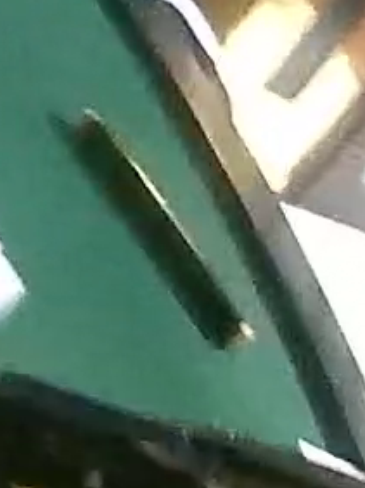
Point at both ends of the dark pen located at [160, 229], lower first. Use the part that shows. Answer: [237, 347] and [77, 114]
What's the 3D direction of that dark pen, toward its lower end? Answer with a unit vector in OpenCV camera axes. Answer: [0.58, 0.78, -0.24]
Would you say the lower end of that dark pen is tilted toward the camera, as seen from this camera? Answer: Yes.
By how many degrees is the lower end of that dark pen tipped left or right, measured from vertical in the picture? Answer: Right by 34 degrees.
